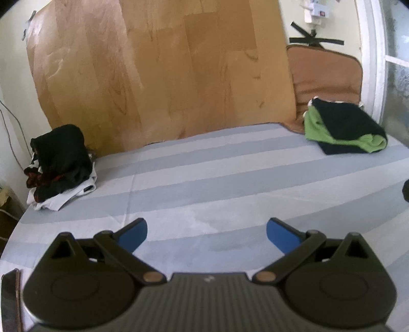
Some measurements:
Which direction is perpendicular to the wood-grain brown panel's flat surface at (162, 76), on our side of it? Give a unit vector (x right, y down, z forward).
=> x=0.09, y=0.53, z=-0.84
